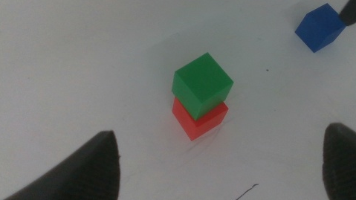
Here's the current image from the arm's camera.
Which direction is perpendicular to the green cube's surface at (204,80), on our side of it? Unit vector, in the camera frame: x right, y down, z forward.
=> (0.09, -0.35, -0.93)
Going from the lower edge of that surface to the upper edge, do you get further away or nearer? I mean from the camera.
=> Further away
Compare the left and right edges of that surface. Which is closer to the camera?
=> The left edge
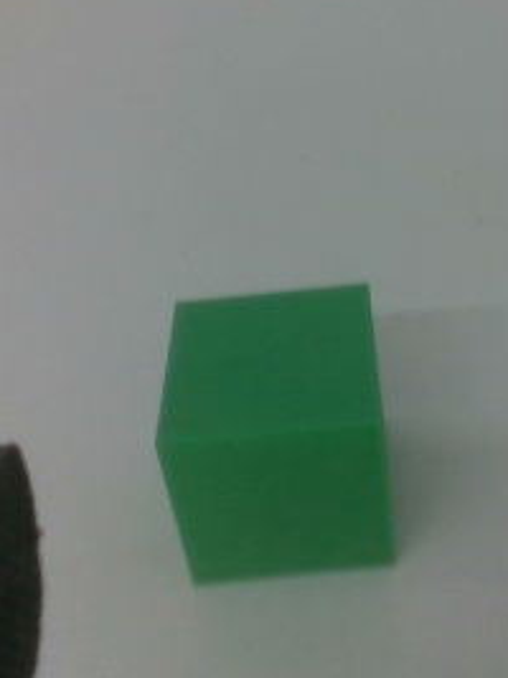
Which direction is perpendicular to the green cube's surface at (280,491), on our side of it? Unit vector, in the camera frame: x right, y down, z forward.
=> (-0.02, 0.67, -0.75)
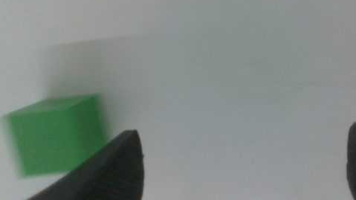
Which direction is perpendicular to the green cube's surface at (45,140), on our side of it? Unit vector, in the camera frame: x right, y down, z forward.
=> (-0.21, 0.20, -0.96)
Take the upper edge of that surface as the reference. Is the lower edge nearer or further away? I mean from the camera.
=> Further away
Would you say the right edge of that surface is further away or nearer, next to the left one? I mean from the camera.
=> Nearer
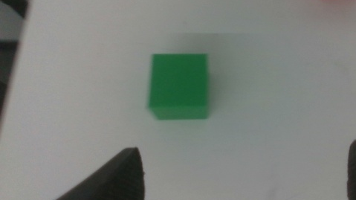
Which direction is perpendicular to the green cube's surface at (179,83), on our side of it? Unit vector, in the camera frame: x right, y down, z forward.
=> (-0.11, -0.25, -0.96)
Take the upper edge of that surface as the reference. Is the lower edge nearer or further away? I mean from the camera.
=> Nearer
